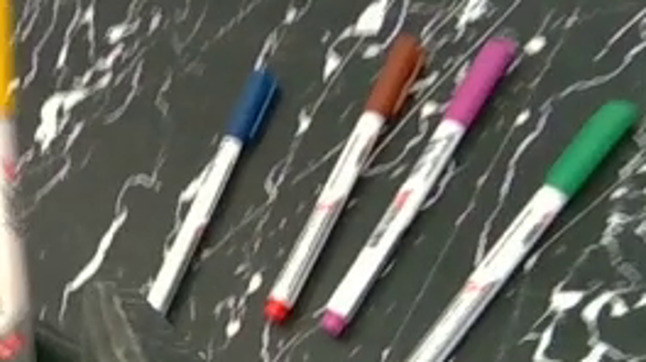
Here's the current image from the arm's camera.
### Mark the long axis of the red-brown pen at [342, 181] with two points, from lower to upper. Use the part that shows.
[270, 319] and [417, 37]

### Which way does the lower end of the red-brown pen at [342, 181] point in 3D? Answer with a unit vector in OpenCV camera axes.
x=-0.43, y=0.84, z=-0.33

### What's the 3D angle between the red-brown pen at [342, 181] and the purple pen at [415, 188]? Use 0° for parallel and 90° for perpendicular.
5°

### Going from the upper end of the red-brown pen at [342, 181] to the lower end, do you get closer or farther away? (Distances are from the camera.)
closer

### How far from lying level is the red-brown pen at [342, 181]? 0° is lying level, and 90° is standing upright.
1°

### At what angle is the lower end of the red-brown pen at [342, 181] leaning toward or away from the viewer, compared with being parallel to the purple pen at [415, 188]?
toward by 3°

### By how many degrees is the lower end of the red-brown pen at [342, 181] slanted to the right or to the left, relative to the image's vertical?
left by 27°

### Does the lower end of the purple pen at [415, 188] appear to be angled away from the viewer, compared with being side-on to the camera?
no

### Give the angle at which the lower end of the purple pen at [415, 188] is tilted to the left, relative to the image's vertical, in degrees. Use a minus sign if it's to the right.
31

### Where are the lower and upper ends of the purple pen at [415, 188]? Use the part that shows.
[328, 331] and [507, 36]

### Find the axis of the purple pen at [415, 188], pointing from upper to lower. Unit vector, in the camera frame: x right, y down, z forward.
x=-0.49, y=0.82, z=-0.28

